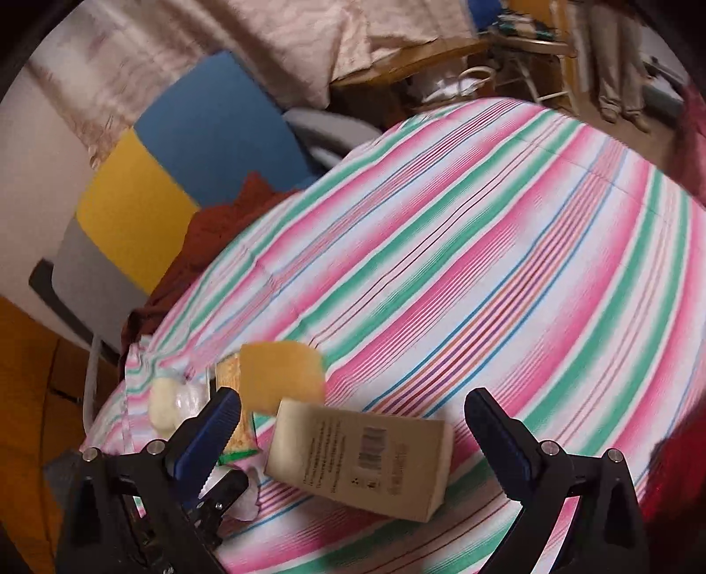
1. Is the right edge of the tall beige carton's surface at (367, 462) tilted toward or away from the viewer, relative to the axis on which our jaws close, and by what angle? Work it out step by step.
Normal (right, down, forward): [-0.43, -0.51, -0.74]
Line between the fingertips: [1.00, 0.00, 0.01]
Result: Toward by 26°.
